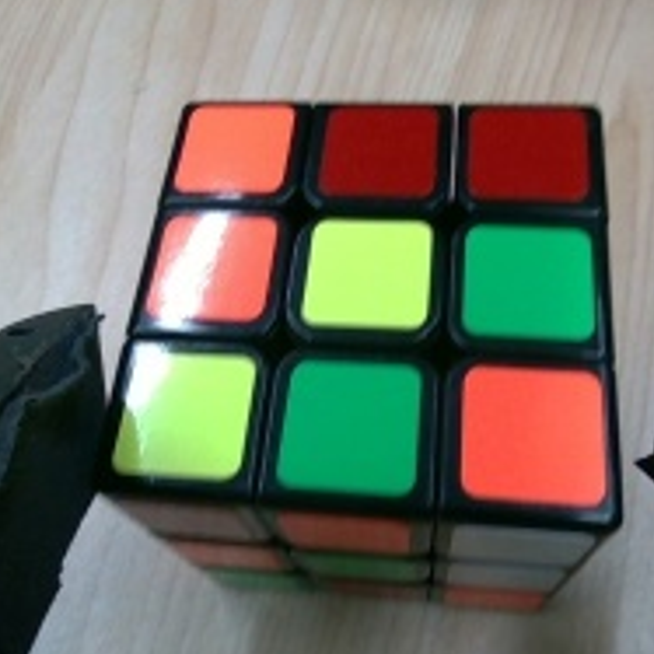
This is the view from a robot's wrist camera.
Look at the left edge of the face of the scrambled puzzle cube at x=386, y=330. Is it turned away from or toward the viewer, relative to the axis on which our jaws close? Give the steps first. Normal (right, down, forward): [-0.15, -0.43, -0.89]
Line between the fingertips: [1.00, 0.00, -0.01]
Result: Away.
